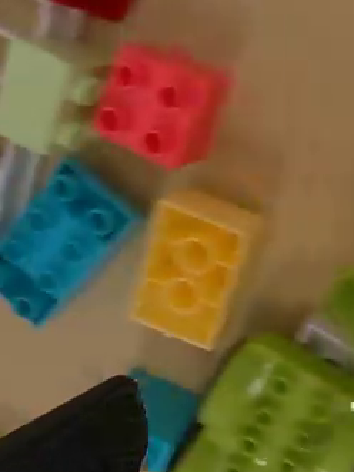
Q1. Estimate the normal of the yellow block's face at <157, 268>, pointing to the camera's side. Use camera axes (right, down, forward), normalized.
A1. x=-0.43, y=0.26, z=-0.87

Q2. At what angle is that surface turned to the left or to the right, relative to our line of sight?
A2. 28 degrees left

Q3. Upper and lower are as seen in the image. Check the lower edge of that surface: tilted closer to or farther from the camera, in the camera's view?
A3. Farther

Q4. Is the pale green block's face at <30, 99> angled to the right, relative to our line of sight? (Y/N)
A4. N

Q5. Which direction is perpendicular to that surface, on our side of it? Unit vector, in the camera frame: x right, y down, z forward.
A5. x=-0.49, y=0.29, z=-0.82

